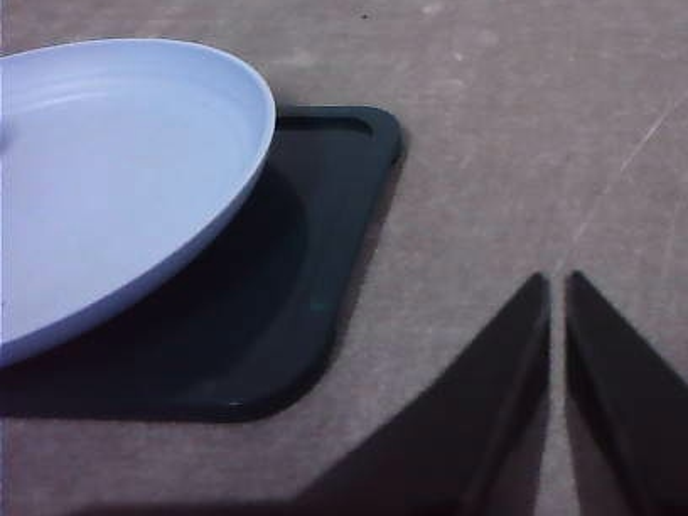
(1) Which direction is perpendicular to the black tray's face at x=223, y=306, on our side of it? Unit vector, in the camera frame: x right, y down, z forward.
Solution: [-0.19, -0.72, -0.67]
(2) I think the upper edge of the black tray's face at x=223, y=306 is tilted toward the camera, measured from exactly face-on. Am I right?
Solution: nope
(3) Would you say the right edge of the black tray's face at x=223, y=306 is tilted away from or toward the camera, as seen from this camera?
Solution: toward
